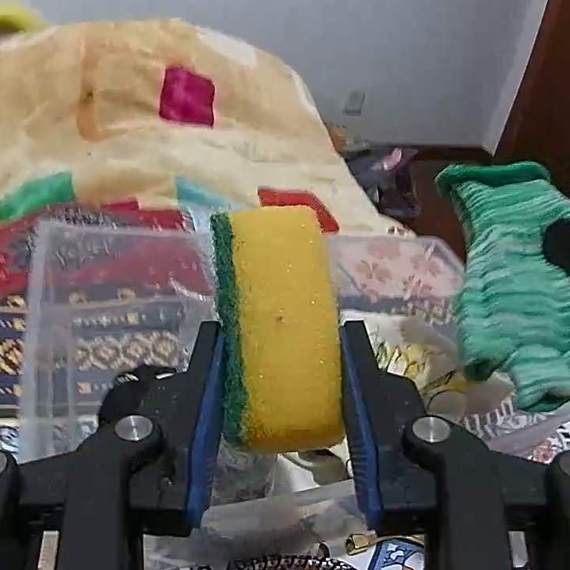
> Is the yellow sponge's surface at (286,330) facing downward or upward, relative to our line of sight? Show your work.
Normal (right, down, forward): [0.04, -0.45, -0.89]
Result: up
